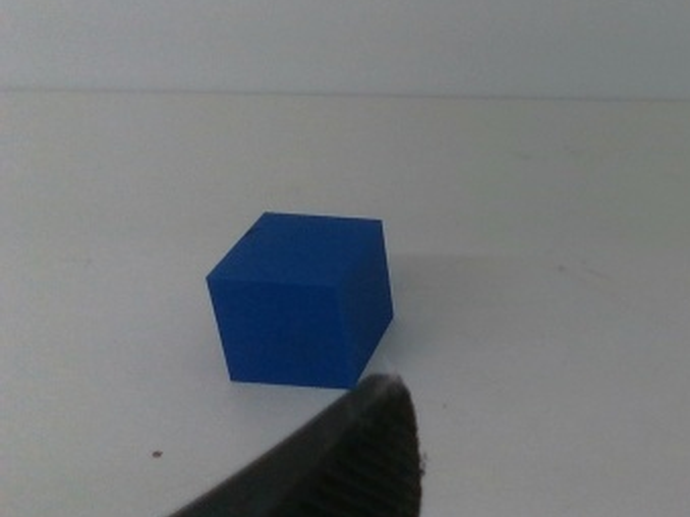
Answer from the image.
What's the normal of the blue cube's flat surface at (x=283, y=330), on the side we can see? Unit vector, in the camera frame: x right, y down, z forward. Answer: [-0.32, 0.52, -0.80]
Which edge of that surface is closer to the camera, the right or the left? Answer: Right.
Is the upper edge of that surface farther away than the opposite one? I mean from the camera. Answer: No.
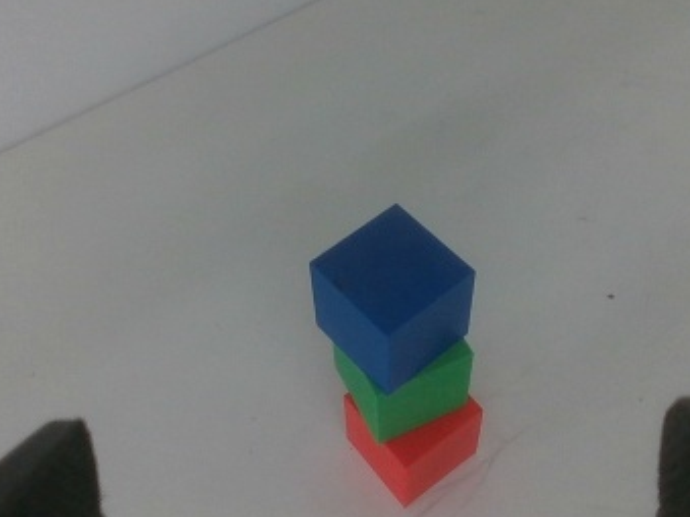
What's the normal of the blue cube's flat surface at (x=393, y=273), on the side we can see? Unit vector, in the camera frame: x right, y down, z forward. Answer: [-0.06, -0.49, -0.87]
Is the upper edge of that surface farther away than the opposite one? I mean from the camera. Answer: Yes.
